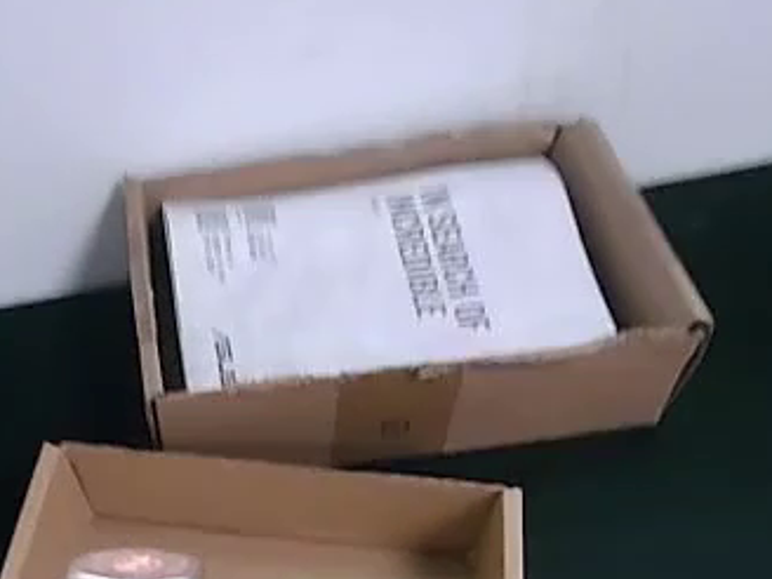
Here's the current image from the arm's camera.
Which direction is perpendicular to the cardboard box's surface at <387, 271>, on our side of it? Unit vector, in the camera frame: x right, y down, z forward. x=0.08, y=-0.70, z=-0.71
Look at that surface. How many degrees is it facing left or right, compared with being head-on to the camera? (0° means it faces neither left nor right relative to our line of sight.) 6° right
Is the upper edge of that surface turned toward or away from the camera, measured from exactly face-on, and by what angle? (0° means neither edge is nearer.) 45° away
